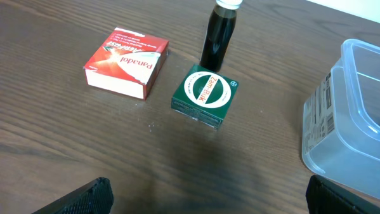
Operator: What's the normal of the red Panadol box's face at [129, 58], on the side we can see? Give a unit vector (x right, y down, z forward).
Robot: (0.11, -0.56, -0.82)
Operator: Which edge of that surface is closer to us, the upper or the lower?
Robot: The lower edge
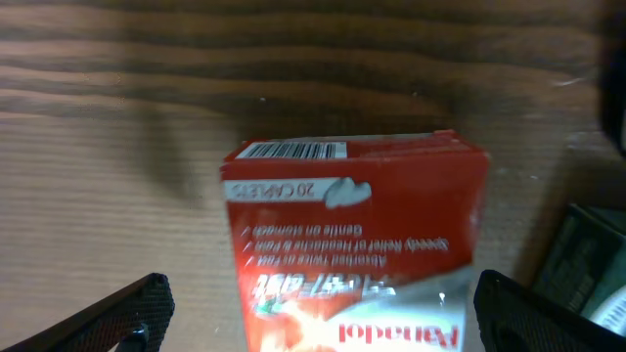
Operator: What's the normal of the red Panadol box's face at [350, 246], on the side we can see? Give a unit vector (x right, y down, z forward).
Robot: (-0.07, 0.34, -0.94)
